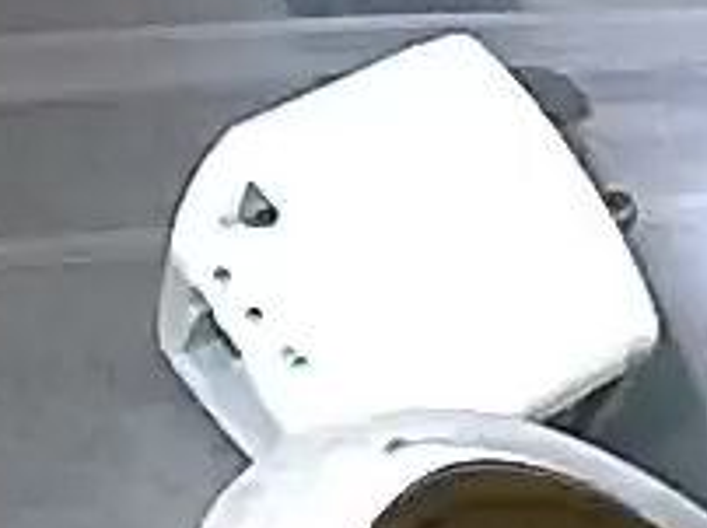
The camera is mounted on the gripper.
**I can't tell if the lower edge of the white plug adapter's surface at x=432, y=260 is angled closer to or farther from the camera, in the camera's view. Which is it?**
Closer to the camera

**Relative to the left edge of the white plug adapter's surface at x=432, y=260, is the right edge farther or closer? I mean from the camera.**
Farther

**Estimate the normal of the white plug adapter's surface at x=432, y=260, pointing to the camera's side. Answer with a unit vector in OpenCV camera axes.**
x=0.12, y=-0.23, z=-0.96

